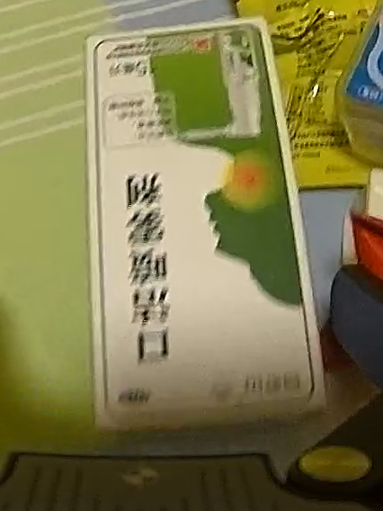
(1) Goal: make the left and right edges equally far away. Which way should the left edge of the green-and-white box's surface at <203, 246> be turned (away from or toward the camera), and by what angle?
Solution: turn it toward the camera by 2 degrees
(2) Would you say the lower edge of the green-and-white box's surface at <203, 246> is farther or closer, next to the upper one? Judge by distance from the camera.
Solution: closer
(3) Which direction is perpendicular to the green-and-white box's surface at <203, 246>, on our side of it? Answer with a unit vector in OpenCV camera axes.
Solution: (-0.04, -0.28, -0.96)
